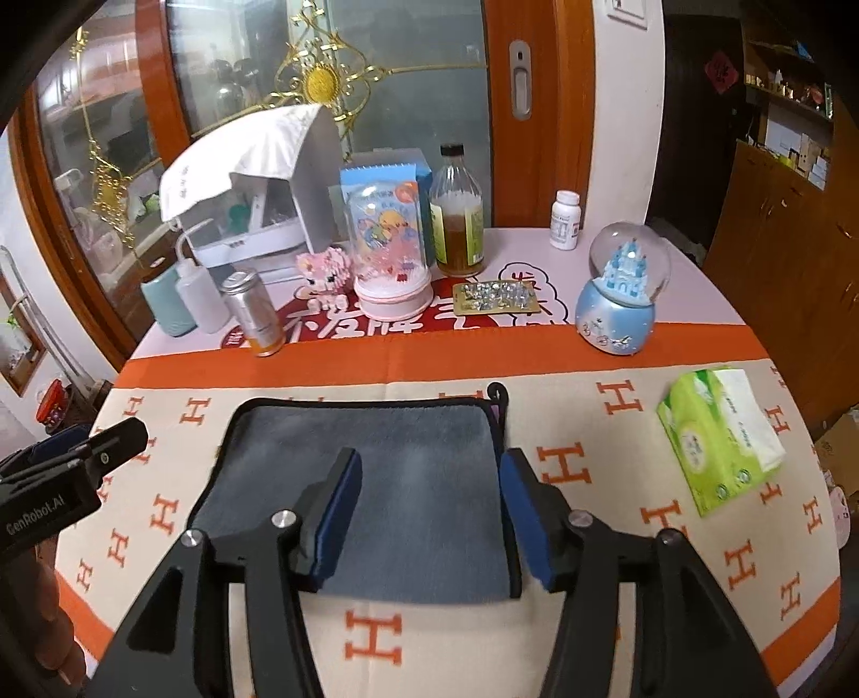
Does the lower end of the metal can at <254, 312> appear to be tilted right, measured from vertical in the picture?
Yes
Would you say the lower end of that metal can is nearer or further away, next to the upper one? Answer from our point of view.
Further away
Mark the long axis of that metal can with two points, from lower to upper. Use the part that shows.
<273, 353> and <237, 270>
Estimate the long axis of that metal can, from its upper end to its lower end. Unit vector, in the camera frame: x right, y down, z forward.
[0.12, 0.78, 0.61]
